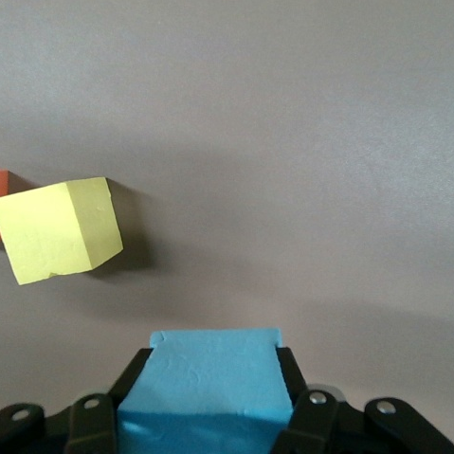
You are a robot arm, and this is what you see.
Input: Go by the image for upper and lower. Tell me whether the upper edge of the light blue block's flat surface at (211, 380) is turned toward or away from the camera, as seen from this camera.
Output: away
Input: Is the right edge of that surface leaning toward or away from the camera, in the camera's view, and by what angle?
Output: toward by 4°
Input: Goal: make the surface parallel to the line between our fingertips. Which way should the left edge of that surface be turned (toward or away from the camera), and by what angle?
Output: 0°
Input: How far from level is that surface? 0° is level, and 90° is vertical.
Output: 90°
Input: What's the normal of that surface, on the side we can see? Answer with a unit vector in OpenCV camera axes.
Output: [-0.02, -0.98, -0.18]
